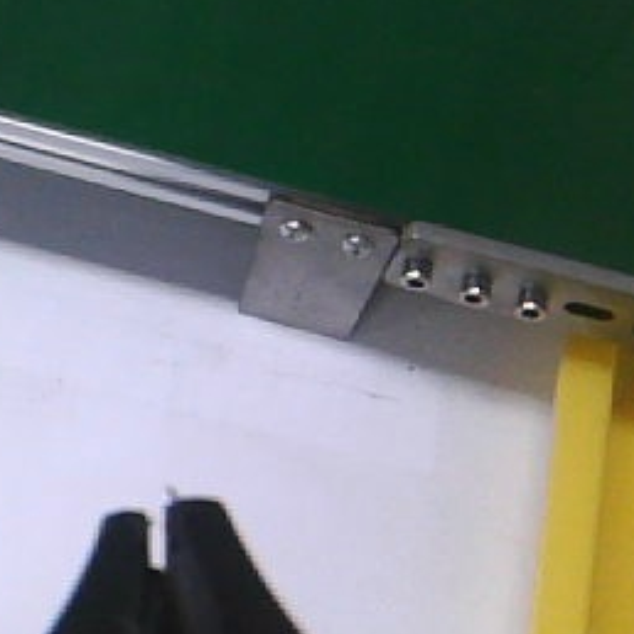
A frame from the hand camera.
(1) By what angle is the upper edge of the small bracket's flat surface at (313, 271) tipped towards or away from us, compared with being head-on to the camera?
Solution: Towards by 63 deg.
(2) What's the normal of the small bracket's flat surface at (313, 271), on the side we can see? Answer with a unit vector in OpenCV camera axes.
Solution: (-0.21, 0.89, -0.42)
